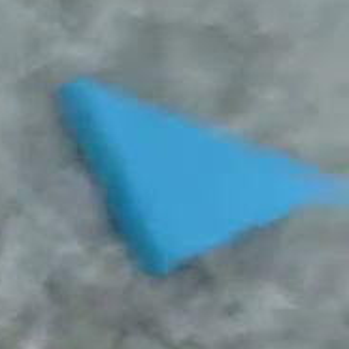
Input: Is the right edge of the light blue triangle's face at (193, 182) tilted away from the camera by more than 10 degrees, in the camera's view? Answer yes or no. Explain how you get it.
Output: Normal (right, down, forward): (0.50, -0.19, -0.84)
Result: Yes
